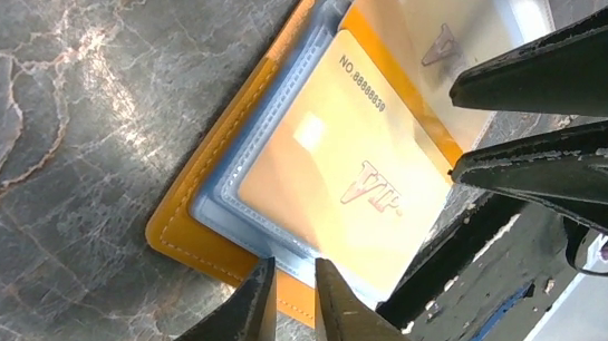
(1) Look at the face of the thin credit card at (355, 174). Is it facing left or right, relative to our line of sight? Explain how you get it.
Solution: Normal (right, down, forward): [0.61, 0.26, -0.75]
Result: Right.
